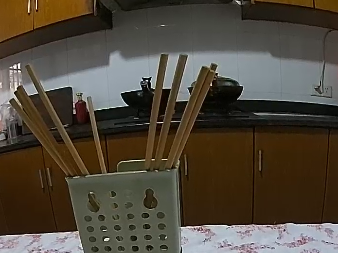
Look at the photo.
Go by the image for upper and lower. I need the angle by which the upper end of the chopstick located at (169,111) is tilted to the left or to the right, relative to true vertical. 16° right.
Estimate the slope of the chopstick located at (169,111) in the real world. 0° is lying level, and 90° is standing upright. 66°.
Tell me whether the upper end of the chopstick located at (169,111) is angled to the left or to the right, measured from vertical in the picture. Right.
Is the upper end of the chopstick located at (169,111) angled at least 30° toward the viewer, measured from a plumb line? No.
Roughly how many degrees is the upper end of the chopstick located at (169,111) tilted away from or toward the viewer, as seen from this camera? 20° toward.
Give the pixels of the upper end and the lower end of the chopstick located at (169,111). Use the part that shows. (184,54) and (156,169)
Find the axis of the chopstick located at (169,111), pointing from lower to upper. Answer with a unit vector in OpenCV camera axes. x=0.21, y=-0.90, z=-0.38
